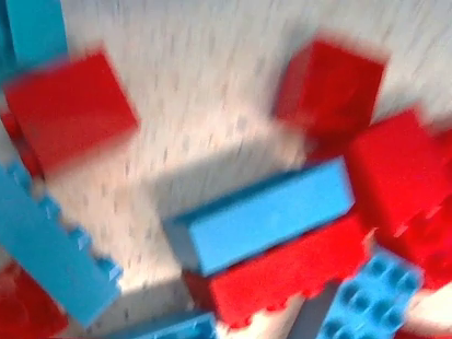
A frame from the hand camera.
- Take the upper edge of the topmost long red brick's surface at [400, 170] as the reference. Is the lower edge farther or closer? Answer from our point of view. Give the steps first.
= Normal (right, down, forward): x=0.38, y=-0.16, z=-0.91
Result: Closer
